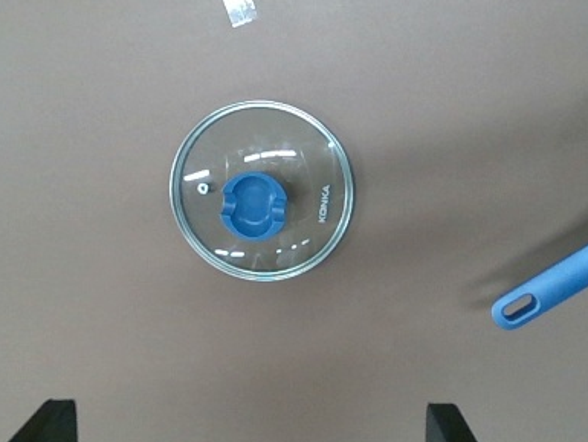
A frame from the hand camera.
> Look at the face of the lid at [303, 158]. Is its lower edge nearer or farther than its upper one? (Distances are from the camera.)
Farther.
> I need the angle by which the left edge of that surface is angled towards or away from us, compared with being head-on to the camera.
Away from us by 3°.
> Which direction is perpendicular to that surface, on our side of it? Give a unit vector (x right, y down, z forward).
(-0.07, 0.27, -0.96)
